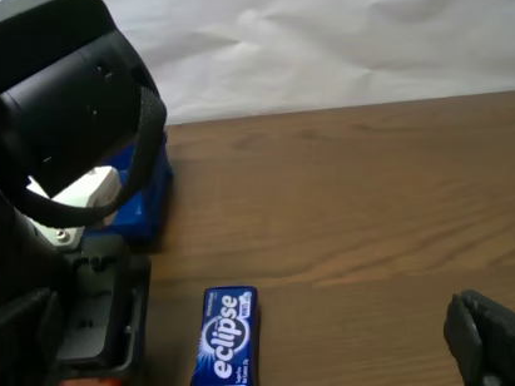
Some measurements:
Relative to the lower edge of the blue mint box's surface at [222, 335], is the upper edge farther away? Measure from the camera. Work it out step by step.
Normal (right, down, forward): x=-0.06, y=-0.82, z=-0.57
Result: Yes.

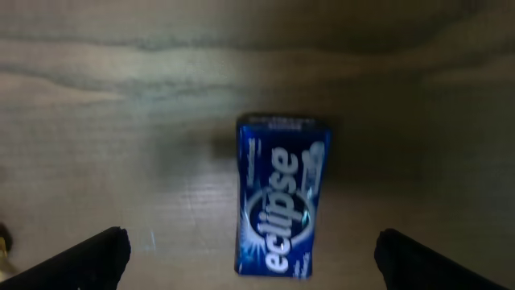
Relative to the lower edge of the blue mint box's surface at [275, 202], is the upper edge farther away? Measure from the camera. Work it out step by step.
Normal (right, down, forward): x=0.00, y=0.31, z=-0.95
Result: No.

